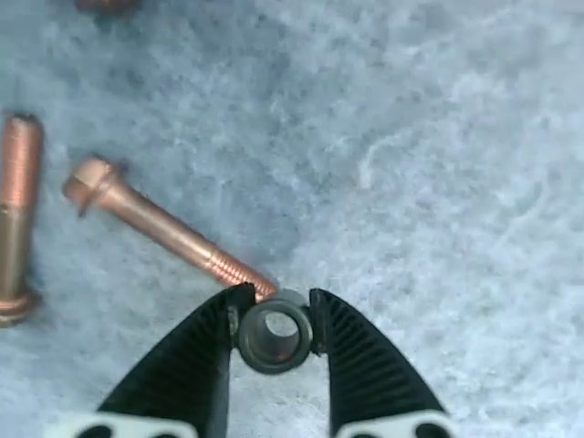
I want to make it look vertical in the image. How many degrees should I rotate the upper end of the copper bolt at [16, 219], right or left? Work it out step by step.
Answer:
Ends: upper [22, 114]; lower [11, 325]
Result: Turn it left by 3 degrees
